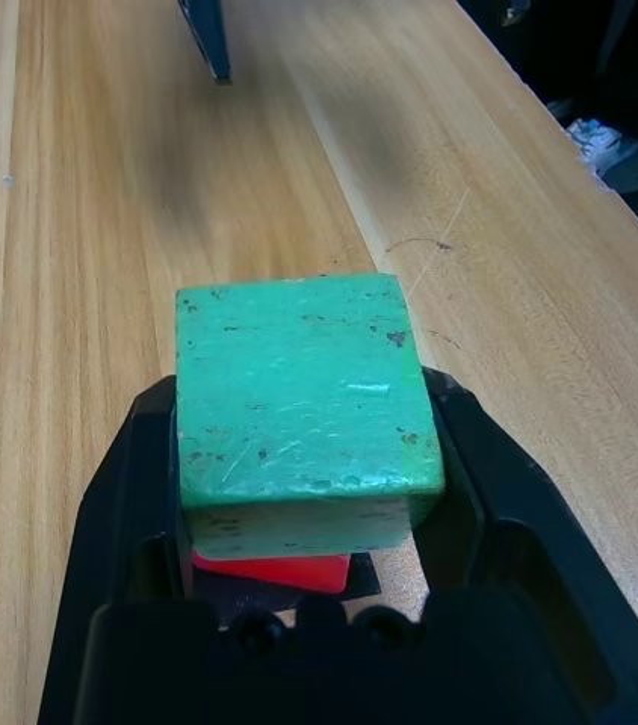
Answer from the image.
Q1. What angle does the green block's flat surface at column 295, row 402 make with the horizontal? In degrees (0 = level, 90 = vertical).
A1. 4 degrees.

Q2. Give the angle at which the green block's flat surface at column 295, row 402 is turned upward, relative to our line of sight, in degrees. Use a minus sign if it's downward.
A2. 27

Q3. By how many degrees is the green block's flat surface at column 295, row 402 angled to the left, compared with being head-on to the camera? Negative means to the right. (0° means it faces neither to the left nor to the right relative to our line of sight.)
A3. -2

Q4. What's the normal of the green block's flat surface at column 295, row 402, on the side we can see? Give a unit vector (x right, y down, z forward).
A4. (0.06, -0.51, -0.86)

